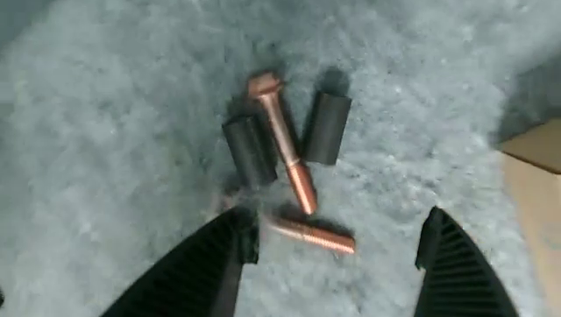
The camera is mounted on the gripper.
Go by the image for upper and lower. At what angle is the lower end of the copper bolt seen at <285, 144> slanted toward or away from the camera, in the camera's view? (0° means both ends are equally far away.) 14 deg away from the camera
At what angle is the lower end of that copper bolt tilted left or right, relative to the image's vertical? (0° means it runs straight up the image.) 21 deg right
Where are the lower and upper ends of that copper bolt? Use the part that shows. <312, 213> and <259, 75>
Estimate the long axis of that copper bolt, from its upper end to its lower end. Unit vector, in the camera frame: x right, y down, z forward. (0.35, 0.90, 0.27)
